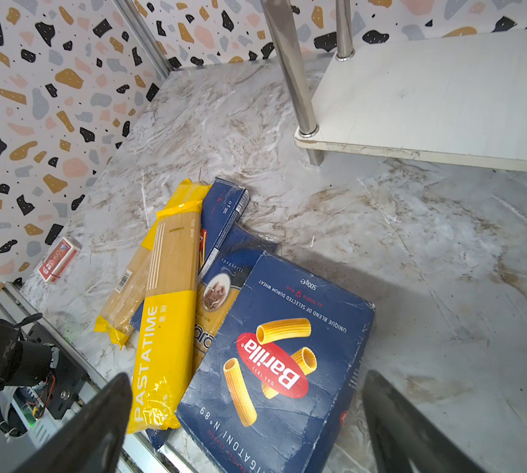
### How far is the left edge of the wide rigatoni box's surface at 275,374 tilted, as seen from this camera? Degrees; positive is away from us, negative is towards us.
19

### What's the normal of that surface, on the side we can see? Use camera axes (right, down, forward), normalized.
[-0.36, -0.43, -0.83]

